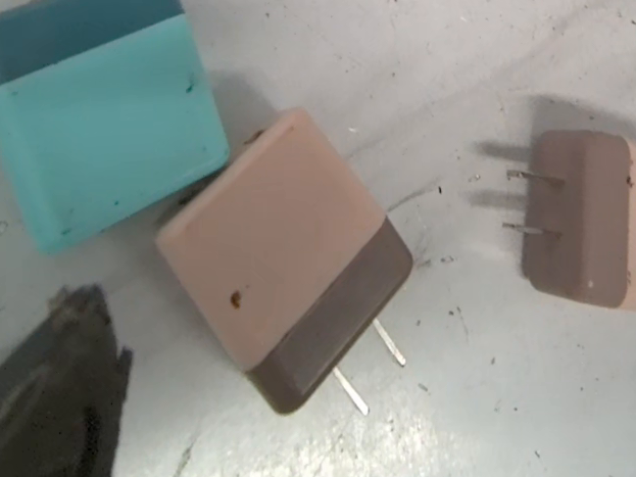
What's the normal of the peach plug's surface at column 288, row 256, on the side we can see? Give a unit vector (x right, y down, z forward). [0.34, 0.06, -0.94]
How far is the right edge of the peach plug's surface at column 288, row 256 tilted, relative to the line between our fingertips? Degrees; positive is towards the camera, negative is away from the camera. -24
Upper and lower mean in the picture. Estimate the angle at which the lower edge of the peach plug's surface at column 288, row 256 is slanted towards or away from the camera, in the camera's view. 5 degrees away
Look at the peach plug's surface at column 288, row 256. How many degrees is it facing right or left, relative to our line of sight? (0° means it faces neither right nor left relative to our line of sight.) 18 degrees right
